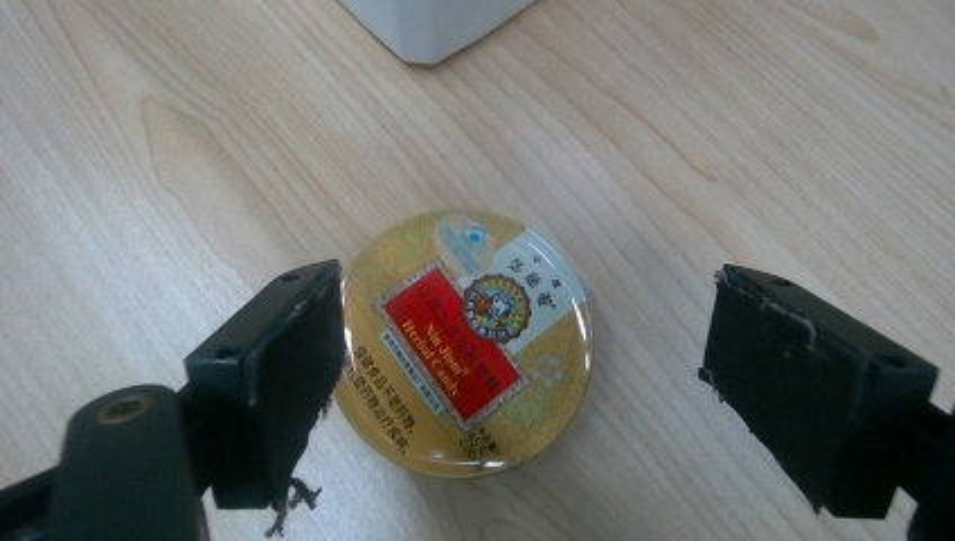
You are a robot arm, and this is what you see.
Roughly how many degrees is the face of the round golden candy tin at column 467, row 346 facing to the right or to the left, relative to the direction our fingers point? To the right by 3 degrees
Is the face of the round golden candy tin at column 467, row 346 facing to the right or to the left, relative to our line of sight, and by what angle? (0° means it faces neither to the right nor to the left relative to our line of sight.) To the right by 2 degrees
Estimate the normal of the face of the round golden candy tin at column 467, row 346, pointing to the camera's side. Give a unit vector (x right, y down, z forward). x=0.05, y=-0.26, z=-0.96
